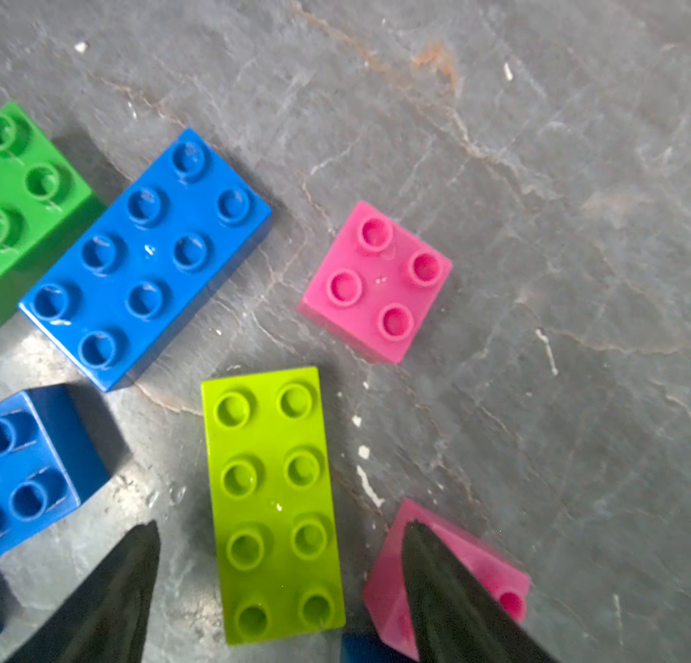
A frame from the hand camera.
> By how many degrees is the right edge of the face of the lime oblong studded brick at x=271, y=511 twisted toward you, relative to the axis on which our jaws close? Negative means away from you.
-6
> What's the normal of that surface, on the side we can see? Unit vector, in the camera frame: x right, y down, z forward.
x=0.26, y=-0.06, z=-0.96
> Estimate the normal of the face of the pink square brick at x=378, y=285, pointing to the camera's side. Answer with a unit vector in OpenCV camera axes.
x=0.21, y=-0.08, z=-0.97
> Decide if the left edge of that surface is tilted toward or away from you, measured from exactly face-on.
toward
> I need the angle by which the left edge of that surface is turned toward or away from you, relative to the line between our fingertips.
3 degrees toward
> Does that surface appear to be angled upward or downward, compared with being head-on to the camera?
up
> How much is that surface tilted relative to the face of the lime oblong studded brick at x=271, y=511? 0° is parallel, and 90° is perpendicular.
3 degrees
